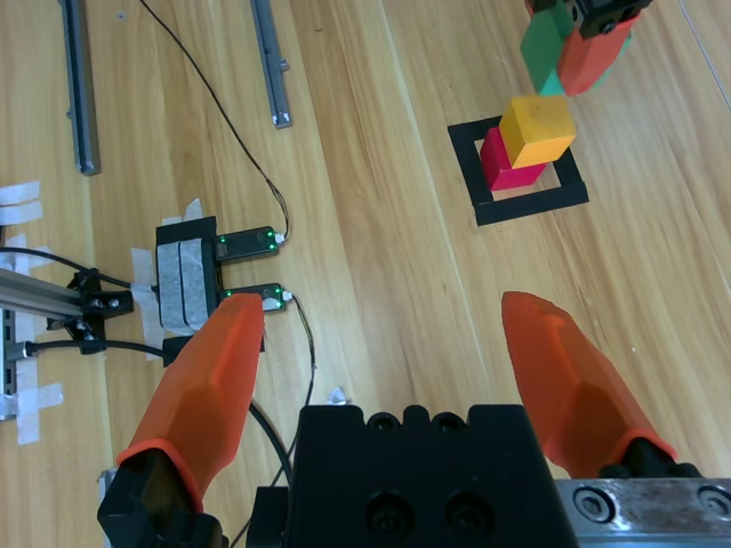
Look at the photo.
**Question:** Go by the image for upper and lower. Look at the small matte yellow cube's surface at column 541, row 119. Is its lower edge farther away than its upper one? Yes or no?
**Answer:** No.

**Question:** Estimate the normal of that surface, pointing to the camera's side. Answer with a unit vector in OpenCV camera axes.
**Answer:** (0.02, -0.20, -0.98)

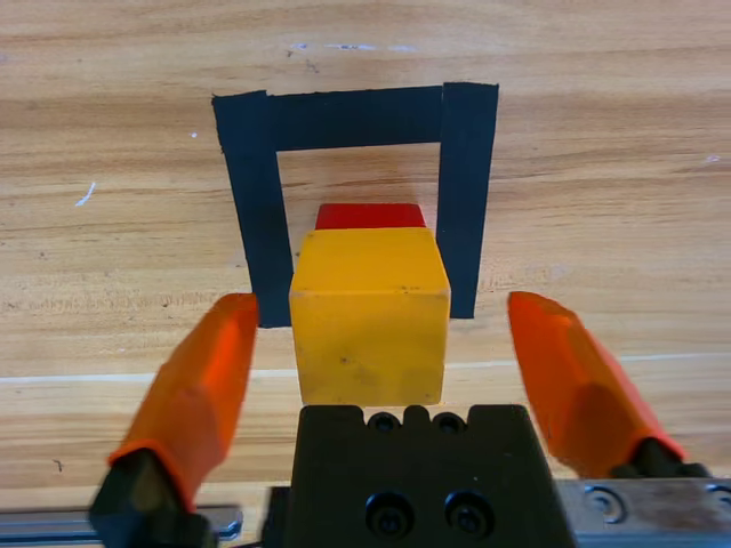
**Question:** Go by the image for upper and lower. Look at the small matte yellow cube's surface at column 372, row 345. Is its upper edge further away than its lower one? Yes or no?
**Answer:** No.

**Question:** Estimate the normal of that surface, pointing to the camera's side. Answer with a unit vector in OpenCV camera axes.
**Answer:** (0.00, 0.45, -0.89)

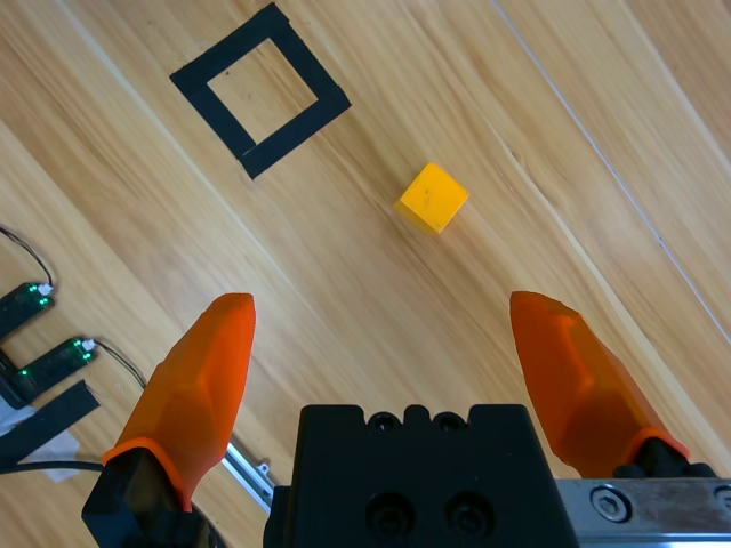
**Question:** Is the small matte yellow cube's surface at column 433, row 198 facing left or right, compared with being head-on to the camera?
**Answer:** Right.

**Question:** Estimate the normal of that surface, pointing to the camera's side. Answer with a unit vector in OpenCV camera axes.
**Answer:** (0.12, 0.01, -0.99)

